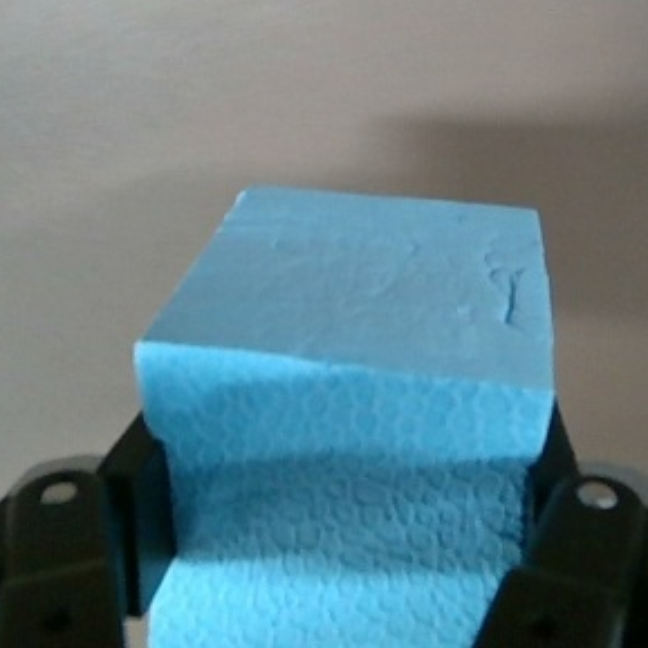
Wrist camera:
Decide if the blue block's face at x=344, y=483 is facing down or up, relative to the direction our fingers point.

down

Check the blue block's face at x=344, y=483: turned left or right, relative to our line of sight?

left

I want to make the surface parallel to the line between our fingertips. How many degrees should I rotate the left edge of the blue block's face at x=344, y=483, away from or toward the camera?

turn it toward the camera by 4°

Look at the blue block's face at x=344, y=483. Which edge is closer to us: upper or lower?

the upper edge

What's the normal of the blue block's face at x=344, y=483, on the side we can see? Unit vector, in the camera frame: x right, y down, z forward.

[-0.15, 0.47, -0.87]

